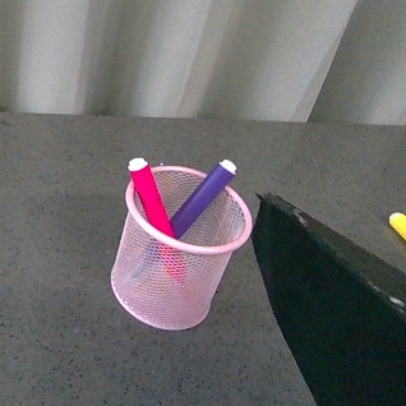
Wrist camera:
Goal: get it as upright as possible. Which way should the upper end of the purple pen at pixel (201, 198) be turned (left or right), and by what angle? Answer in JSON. {"turn": "left", "degrees": 17}
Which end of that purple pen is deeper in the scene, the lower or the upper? lower
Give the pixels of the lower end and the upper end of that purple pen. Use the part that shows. (170, 233) and (232, 162)
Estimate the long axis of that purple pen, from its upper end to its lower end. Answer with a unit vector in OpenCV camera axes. (-0.50, 0.59, 0.63)
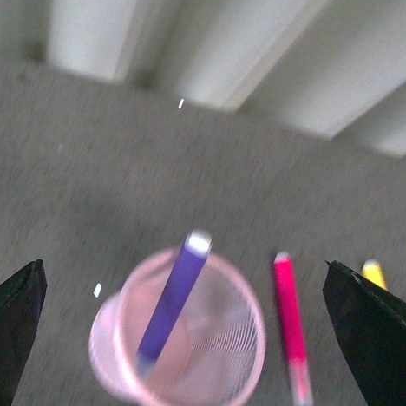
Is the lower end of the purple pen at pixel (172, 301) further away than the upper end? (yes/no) yes
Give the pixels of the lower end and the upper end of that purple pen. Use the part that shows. (137, 376) and (204, 232)
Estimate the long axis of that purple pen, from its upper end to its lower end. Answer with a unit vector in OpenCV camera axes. (-0.39, 0.88, 0.29)
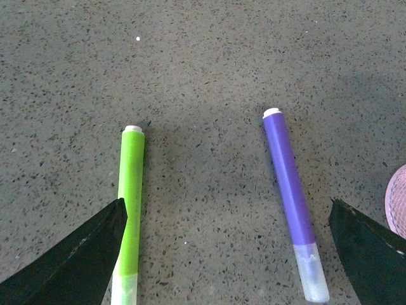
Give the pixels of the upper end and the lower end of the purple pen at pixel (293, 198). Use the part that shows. (270, 108) and (318, 302)
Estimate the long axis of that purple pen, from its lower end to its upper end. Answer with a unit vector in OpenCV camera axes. (-0.17, -0.95, 0.25)
